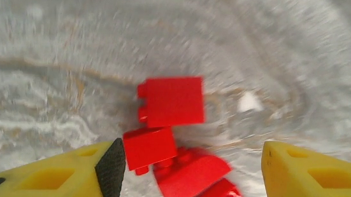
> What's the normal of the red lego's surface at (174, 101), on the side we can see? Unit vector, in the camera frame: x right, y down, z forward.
[0.18, 0.00, -0.98]
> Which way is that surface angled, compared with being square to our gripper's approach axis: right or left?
Right.
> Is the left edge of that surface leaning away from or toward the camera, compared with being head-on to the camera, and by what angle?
Toward the camera by 10°.
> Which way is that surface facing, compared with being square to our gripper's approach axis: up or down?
Up.
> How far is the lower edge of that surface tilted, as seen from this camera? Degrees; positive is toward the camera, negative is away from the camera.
-1
